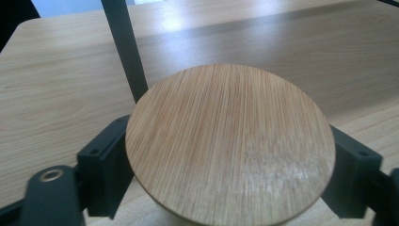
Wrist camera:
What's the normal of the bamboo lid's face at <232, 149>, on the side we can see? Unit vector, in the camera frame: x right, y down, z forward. [-0.01, -0.68, -0.73]
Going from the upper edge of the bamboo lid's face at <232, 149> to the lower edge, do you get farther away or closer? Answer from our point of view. Closer
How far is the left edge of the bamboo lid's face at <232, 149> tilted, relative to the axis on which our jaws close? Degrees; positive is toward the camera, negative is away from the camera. -1
